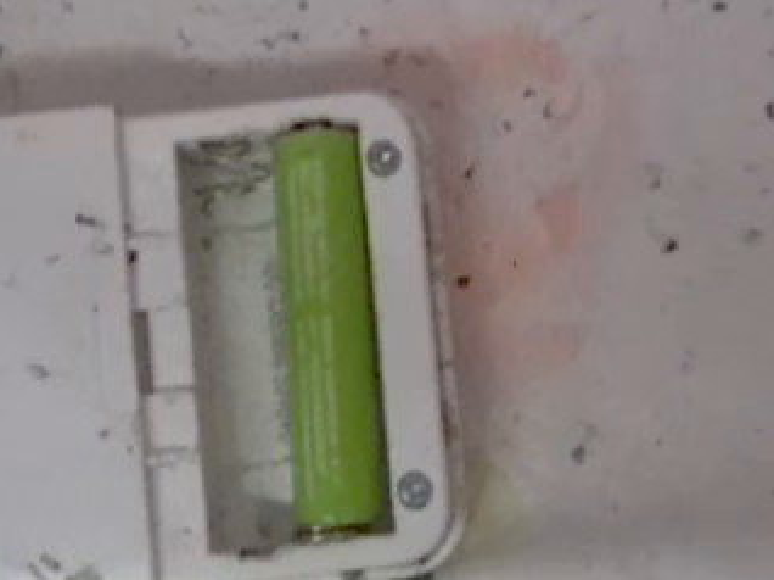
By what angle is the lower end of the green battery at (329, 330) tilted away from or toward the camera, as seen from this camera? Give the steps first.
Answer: Ends: lower (346, 533); upper (311, 126)
Axis, upper to lower (right, down, forward): x=0.09, y=0.99, z=-0.07
Result: Toward by 3°.
